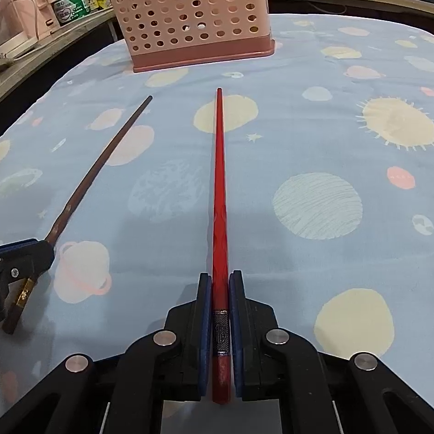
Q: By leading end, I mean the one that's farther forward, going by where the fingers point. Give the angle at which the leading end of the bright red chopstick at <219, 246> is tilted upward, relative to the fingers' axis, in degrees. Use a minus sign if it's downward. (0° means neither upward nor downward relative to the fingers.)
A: 32
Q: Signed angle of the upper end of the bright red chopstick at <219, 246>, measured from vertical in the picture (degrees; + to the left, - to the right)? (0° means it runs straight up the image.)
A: 0
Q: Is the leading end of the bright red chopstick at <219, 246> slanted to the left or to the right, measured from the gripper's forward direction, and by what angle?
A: 1 degree left
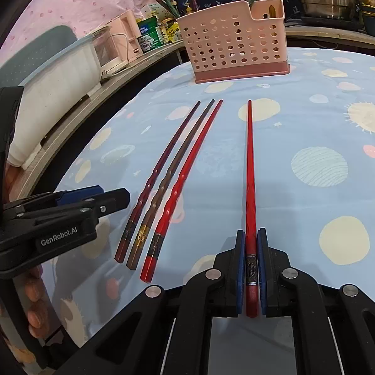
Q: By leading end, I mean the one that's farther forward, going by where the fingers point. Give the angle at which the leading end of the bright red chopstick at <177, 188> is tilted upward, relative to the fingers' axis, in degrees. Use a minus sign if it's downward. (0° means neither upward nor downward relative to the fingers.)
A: 40
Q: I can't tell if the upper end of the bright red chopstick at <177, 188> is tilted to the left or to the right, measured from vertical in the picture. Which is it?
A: right
